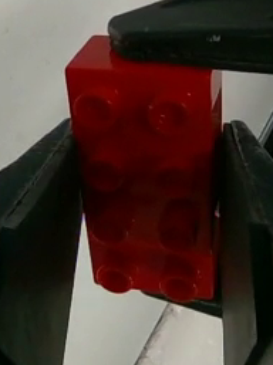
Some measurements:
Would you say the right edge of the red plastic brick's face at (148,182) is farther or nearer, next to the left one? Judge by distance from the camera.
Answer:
Nearer
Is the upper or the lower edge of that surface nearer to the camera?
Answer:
Upper
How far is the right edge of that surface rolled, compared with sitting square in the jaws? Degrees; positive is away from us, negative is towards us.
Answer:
-9
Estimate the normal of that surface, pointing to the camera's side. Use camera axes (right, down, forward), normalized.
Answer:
x=-0.21, y=0.52, z=-0.83
